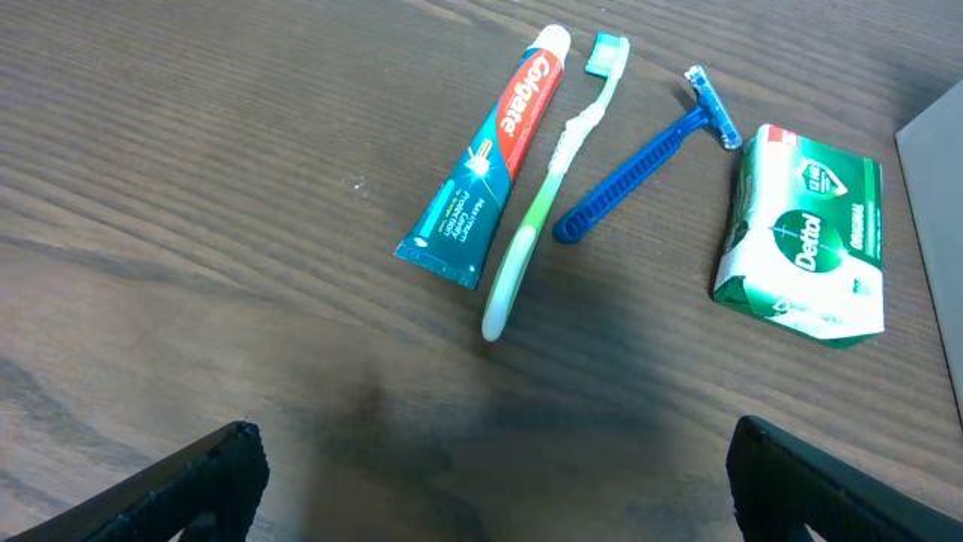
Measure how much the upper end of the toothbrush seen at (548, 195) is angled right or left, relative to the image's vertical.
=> 27° right
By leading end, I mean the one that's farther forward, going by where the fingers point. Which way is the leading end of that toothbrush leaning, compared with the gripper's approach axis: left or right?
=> right
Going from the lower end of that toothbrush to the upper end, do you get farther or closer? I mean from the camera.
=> farther
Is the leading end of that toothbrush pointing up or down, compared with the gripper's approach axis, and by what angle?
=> 34° up
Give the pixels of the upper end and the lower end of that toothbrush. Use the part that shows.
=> (627, 39) and (477, 335)
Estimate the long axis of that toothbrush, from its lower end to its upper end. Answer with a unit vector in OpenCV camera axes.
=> [0.43, -0.78, 0.45]
